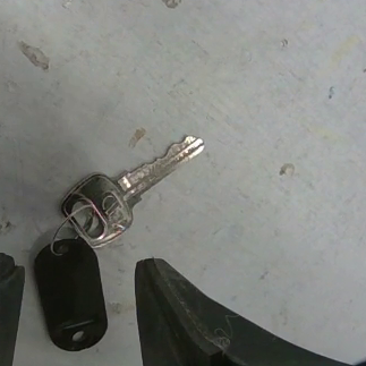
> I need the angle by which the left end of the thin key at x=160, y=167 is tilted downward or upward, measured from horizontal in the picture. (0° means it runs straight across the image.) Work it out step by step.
Ends: left x=120, y=193; right x=202, y=139
Result: Down by 33°
